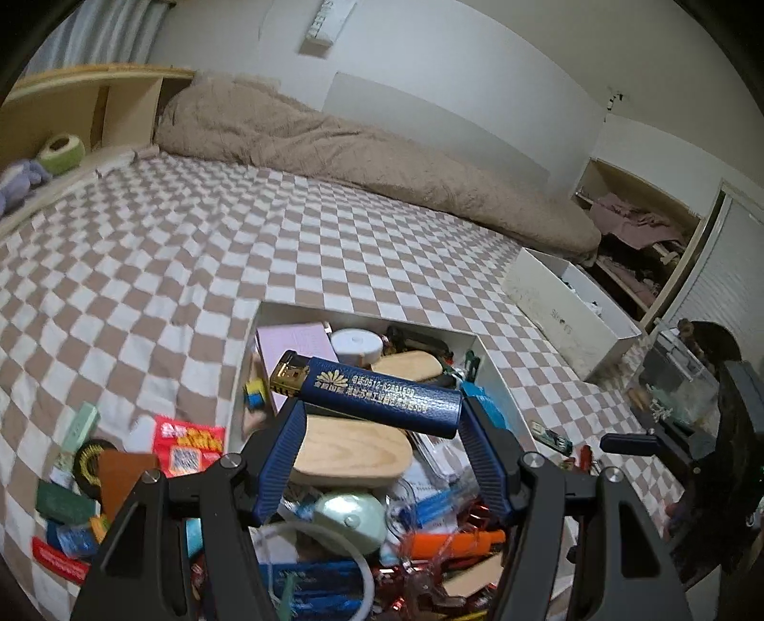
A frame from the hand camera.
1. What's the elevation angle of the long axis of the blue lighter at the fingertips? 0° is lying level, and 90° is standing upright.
18 degrees
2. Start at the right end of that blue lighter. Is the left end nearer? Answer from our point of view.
no
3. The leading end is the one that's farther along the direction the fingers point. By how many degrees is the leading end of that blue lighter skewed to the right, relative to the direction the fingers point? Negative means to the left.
-72
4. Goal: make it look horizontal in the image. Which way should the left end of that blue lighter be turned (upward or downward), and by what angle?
turn it downward by 16 degrees
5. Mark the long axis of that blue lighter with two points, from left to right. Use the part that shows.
(x=273, y=367) and (x=459, y=419)
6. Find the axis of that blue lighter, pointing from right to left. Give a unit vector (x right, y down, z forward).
x=-0.95, y=-0.19, z=0.26
